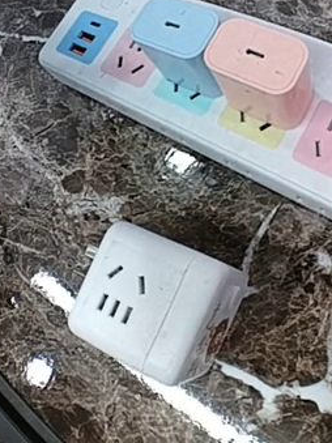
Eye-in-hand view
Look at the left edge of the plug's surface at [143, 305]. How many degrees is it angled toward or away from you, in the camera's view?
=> Away by 24 deg
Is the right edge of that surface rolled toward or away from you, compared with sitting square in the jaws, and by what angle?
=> Toward by 20 deg
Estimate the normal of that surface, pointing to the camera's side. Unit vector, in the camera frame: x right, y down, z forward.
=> (-0.35, -0.21, -0.91)
